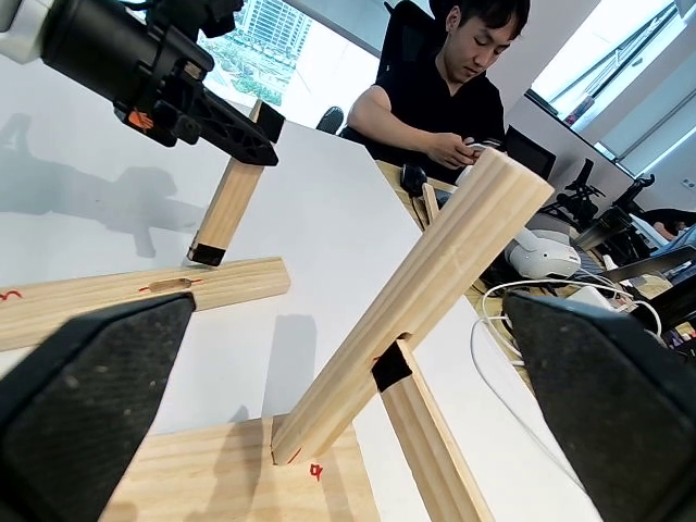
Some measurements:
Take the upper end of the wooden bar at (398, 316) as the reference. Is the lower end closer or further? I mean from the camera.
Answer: further
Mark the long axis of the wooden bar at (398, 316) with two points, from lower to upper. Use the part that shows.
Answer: (276, 462) and (524, 167)
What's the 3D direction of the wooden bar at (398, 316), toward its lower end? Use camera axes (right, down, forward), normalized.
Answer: x=-0.53, y=0.77, z=0.35
